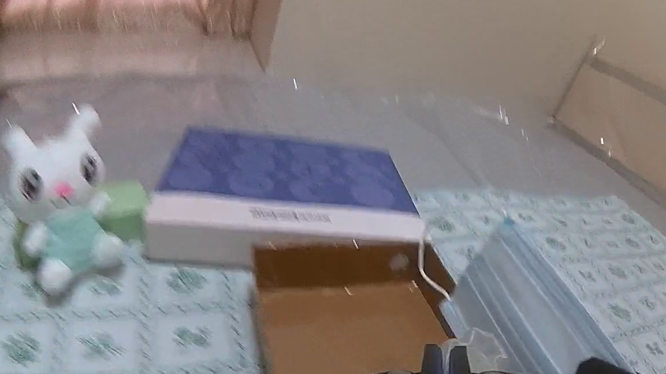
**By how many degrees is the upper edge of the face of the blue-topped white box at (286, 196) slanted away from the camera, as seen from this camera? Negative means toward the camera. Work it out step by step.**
Normal (right, down, forward): [0.18, -0.87, -0.47]
Result: 60

